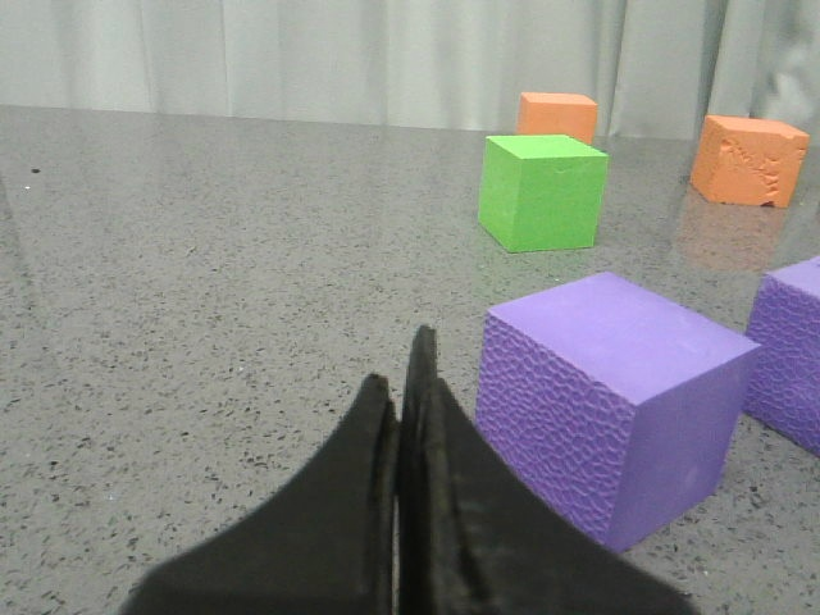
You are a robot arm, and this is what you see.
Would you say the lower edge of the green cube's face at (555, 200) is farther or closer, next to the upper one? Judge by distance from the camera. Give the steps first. Normal (right, down, forward): x=0.24, y=0.45, z=-0.86
Result: farther
